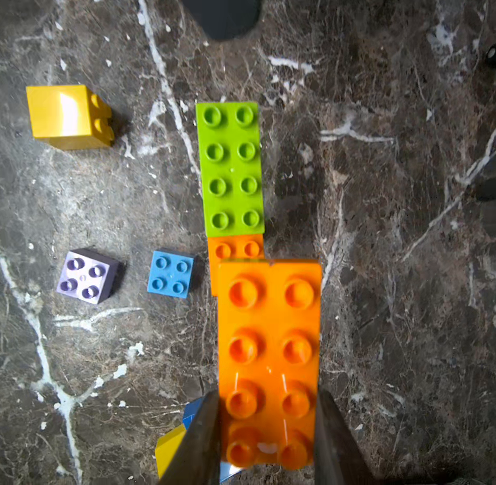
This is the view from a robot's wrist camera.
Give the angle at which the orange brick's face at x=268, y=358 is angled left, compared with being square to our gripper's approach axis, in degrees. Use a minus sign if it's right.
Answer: -1
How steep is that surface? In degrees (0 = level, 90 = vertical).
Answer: 7°
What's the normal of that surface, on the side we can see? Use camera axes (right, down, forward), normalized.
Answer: (-0.05, 0.06, -1.00)
